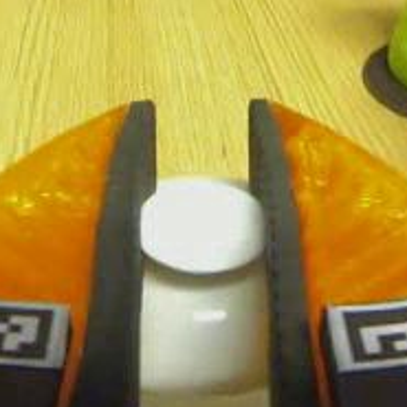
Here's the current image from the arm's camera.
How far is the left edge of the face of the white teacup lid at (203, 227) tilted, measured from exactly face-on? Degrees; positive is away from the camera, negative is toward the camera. -3
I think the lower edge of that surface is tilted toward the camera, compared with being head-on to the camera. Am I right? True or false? True
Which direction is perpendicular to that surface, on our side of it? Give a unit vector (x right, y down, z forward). (0.04, -0.63, -0.77)
